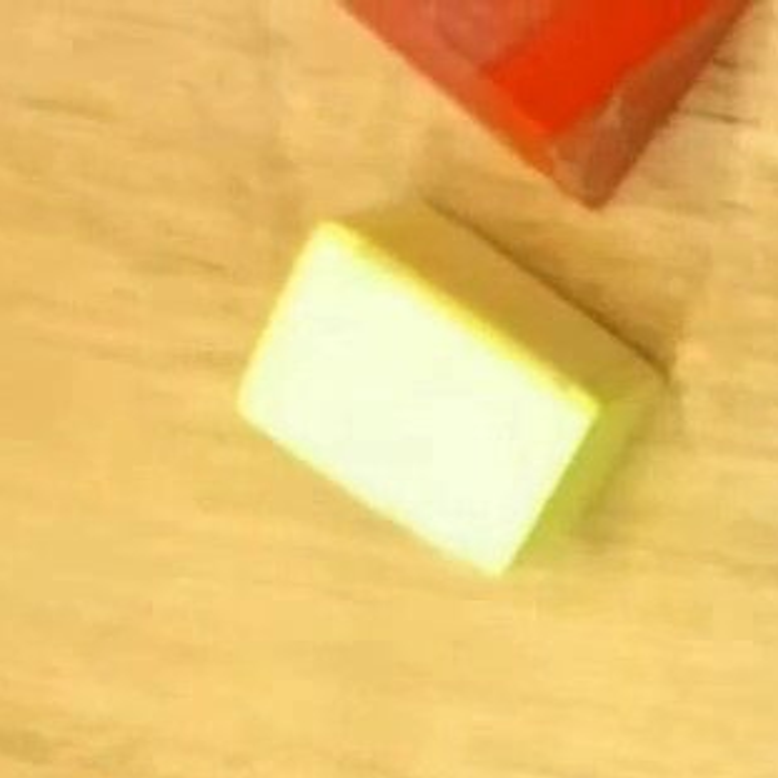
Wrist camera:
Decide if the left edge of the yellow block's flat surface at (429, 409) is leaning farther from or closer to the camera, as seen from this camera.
farther
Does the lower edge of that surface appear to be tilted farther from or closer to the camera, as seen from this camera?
farther
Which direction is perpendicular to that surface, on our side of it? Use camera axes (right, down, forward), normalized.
x=-0.39, y=0.30, z=-0.87
